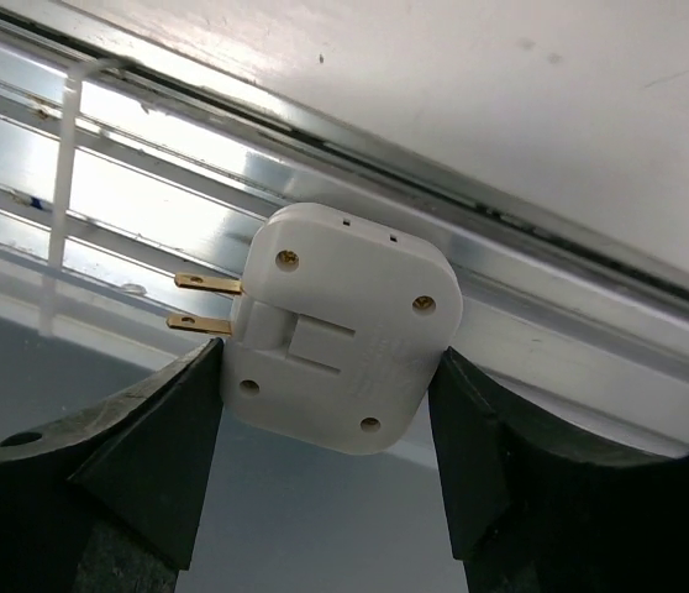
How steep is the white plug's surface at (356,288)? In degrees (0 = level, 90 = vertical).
6°
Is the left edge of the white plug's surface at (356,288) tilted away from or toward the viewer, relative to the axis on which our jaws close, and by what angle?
away from the viewer by 2°
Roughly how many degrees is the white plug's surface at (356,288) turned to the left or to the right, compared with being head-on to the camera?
to the left by 1°
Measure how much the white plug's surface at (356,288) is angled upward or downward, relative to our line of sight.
downward by 22°
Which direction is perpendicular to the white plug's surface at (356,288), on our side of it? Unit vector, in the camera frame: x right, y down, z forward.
x=-0.04, y=0.39, z=-0.92
